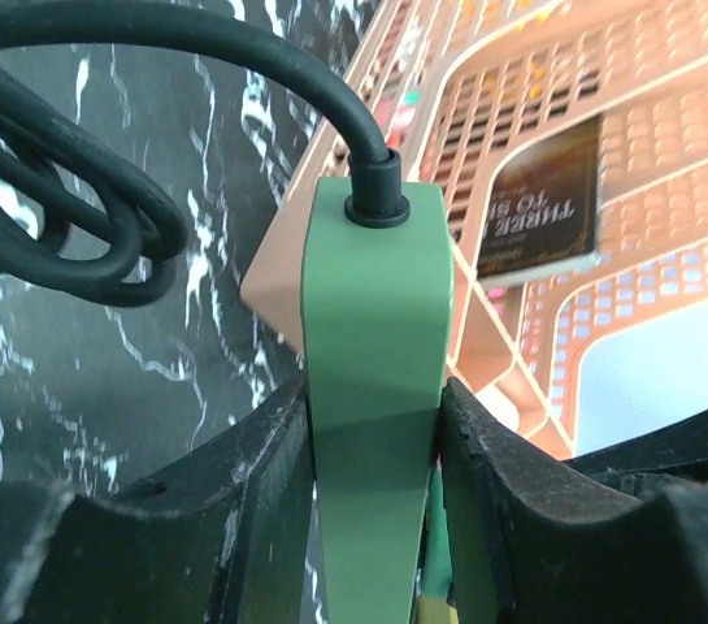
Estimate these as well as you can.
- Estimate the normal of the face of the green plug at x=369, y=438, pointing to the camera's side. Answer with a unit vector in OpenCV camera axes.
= x=-0.05, y=0.53, z=-0.84
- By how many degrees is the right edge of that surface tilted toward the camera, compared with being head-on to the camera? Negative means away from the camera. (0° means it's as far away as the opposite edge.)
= 2
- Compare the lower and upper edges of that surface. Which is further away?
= lower
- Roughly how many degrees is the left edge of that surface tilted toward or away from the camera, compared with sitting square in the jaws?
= 0°
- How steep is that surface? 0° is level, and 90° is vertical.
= 68°
